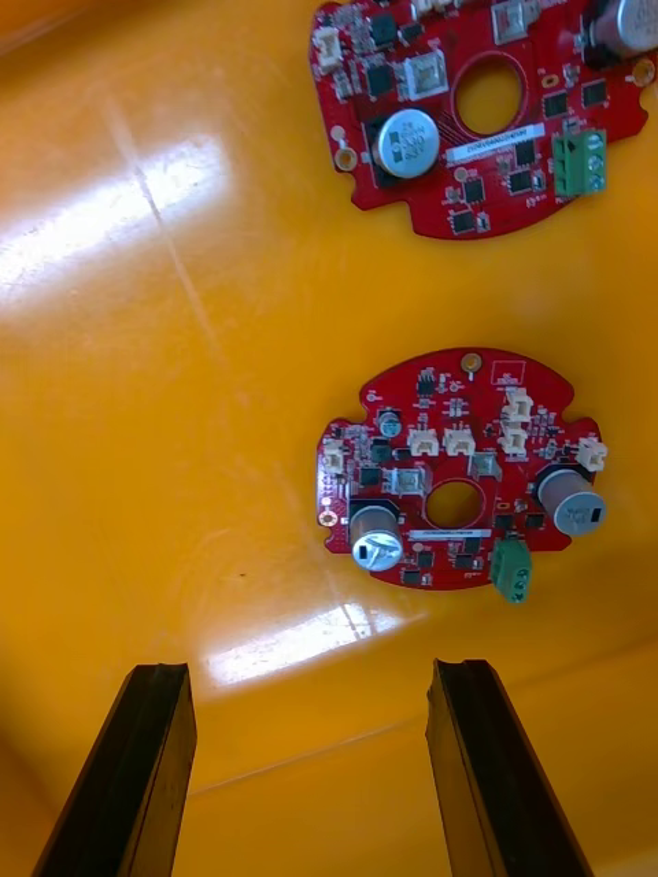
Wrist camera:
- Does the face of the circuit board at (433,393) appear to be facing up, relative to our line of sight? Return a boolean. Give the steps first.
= Normal (right, down, forward): (0.03, 0.45, -0.89)
Result: False
